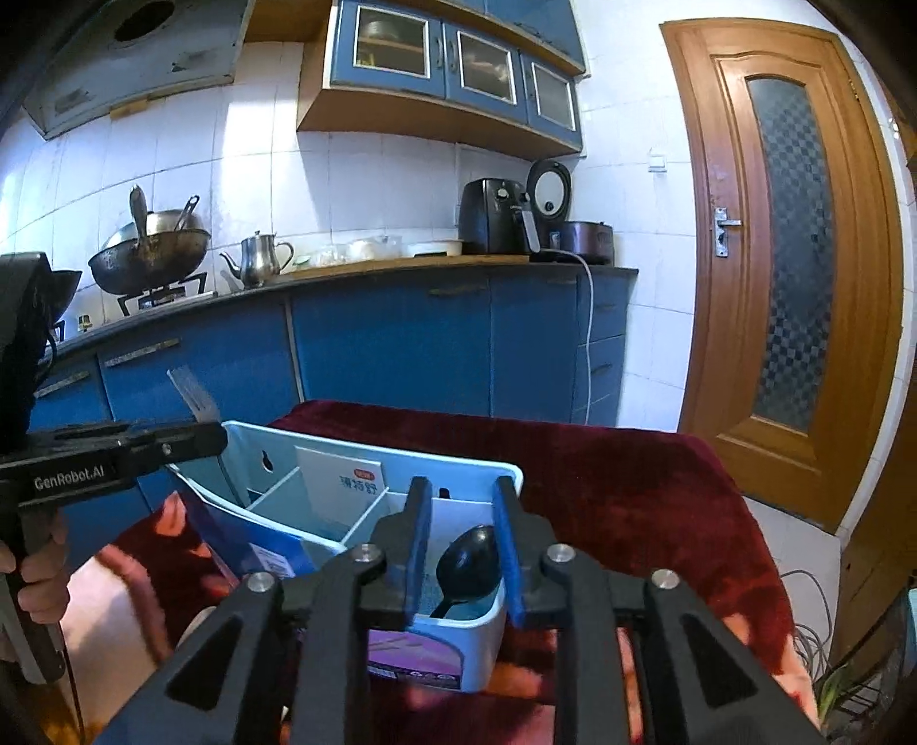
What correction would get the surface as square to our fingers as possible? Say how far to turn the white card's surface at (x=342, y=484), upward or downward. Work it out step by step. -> Normal (right, down, forward): x=-0.30, y=0.23, z=-0.92
Fingers: x=0.00, y=-0.19, z=0.98
Result: Turn it upward by 3°
